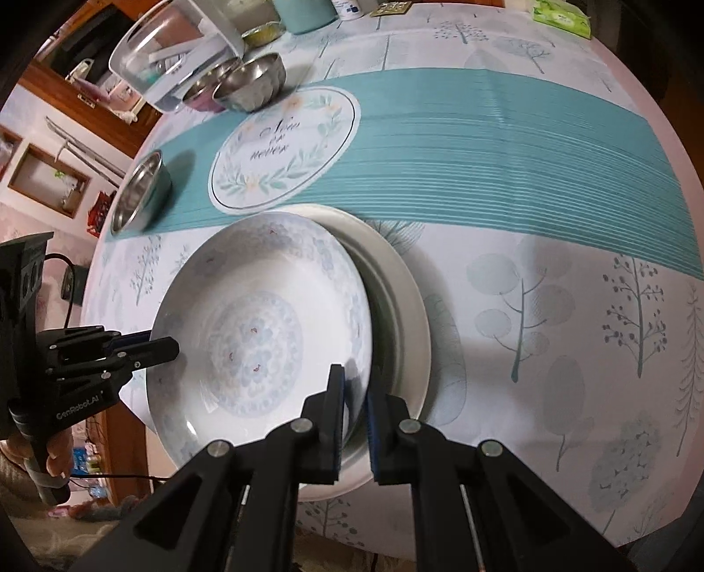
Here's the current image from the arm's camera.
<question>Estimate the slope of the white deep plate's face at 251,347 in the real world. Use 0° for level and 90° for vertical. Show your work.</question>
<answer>Normal (right, down, forward): [-0.28, -0.30, -0.91]
Up: [-0.31, -0.26, -0.91]
Result: 3°.</answer>
